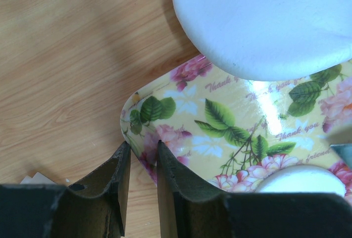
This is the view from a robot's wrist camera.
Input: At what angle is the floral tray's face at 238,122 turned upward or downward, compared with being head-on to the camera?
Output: 25 deg downward
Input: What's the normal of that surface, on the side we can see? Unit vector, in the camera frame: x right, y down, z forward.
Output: x=0.04, y=0.39, z=-0.92
